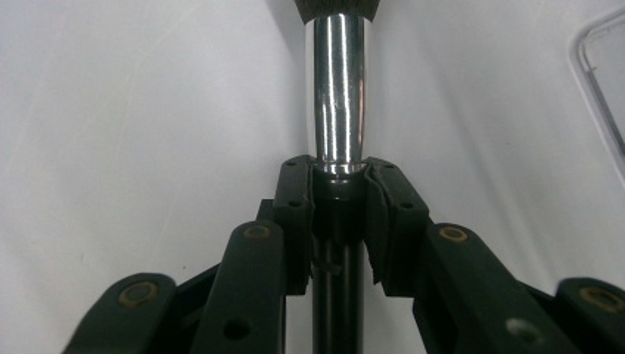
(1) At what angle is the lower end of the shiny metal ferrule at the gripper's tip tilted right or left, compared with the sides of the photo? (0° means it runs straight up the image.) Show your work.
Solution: Ends: lower (339,173); upper (333,14)
Result: Right by 2°.
